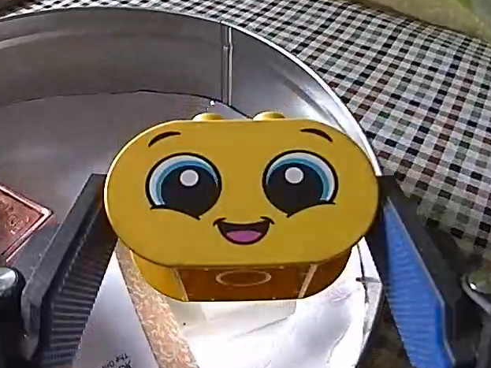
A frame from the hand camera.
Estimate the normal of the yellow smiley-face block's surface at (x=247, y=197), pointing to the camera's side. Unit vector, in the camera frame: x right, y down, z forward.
[0.00, -0.48, -0.88]
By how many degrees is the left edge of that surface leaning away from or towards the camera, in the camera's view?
0 deg
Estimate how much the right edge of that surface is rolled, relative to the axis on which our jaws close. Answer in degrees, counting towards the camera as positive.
1
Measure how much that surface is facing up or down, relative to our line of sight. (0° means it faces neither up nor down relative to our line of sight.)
Up by 27 deg
